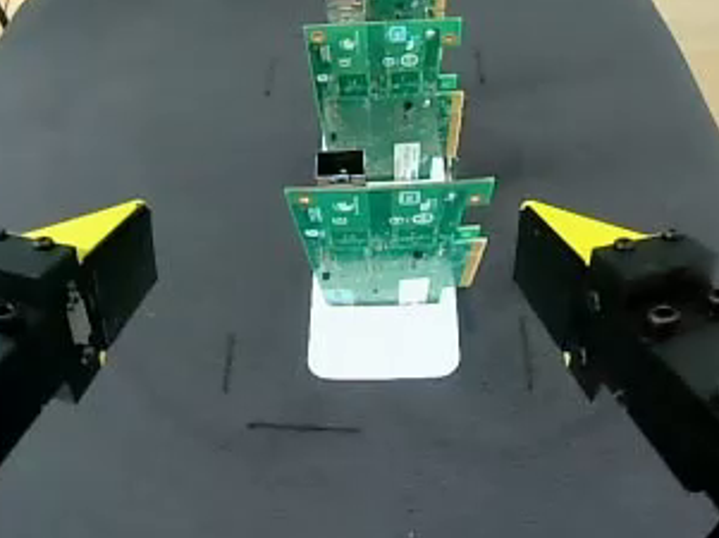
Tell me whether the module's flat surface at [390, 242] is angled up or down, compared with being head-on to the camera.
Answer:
down
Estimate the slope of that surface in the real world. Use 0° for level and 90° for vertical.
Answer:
89 deg
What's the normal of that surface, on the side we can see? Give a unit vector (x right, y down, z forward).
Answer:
[-0.01, 0.94, -0.35]
